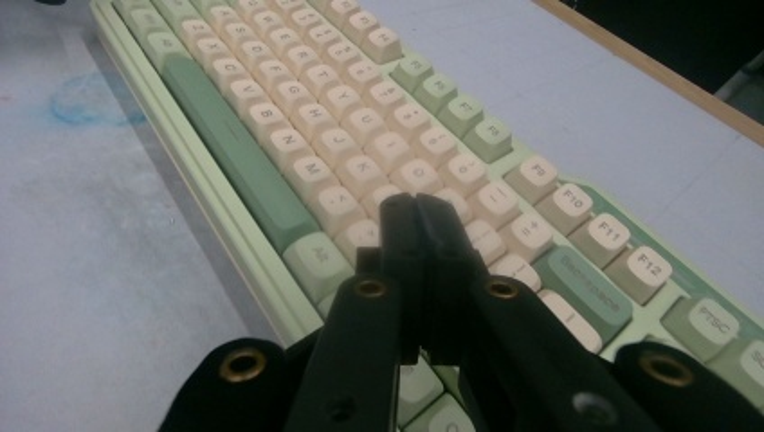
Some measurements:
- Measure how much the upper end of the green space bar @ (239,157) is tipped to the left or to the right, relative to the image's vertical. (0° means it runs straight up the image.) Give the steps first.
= Ends: upper (170,57); lower (299,242)
Result: 35 deg to the left.
